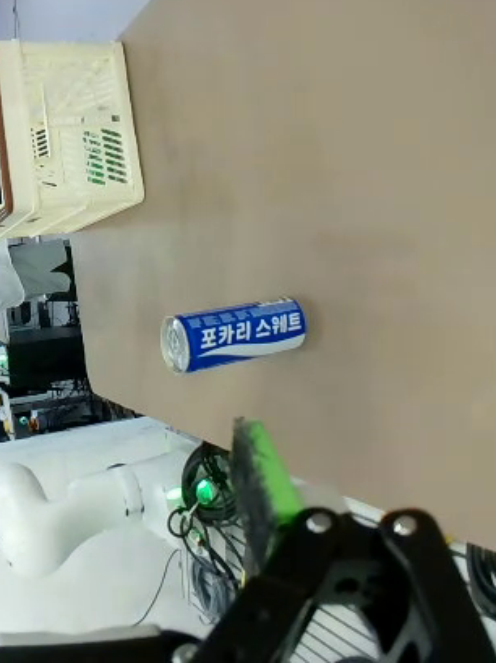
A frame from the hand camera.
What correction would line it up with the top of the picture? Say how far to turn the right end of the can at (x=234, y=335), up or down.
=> turn it 11° down
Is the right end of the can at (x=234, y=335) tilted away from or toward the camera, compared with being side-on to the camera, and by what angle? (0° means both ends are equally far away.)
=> 26° away from the camera
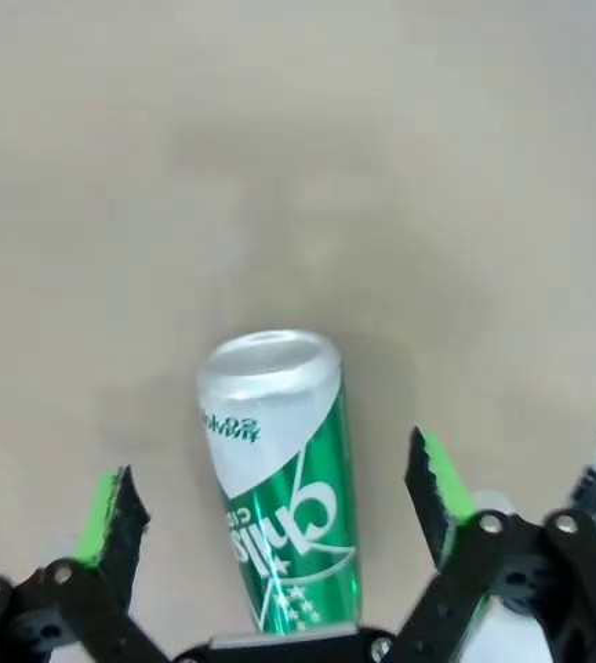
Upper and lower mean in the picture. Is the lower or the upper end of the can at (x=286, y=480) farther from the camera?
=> the lower end
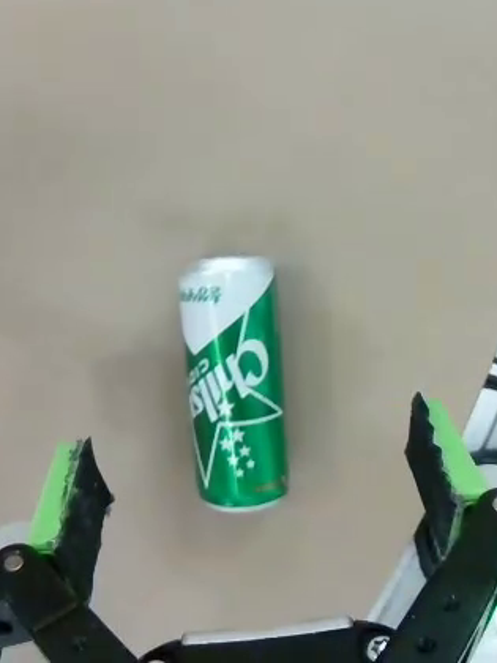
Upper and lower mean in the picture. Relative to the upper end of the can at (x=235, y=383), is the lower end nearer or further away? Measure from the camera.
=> further away
